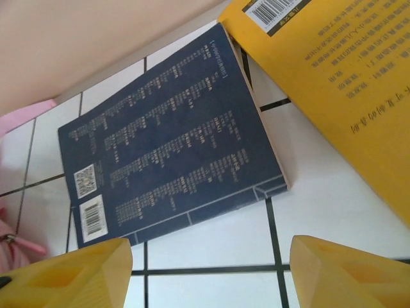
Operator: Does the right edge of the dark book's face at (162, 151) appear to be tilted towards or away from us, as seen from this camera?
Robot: towards
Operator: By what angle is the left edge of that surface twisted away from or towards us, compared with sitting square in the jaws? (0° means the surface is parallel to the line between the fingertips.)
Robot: away by 27°
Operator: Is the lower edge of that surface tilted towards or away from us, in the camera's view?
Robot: towards
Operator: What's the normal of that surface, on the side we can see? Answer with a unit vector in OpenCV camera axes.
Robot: (-0.48, -0.18, -0.86)
